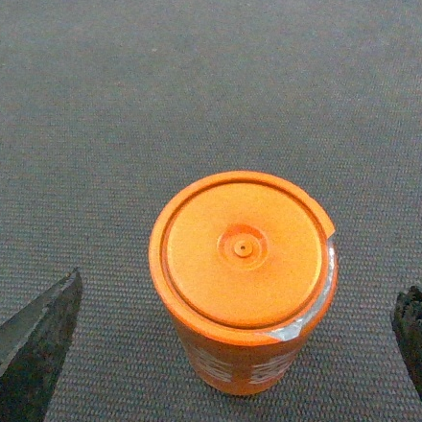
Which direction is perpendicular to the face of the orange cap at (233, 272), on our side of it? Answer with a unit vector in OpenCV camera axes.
[0.00, -0.52, -0.85]
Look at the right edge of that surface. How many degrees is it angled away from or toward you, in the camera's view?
3° away from me.
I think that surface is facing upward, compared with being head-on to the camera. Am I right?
Yes.
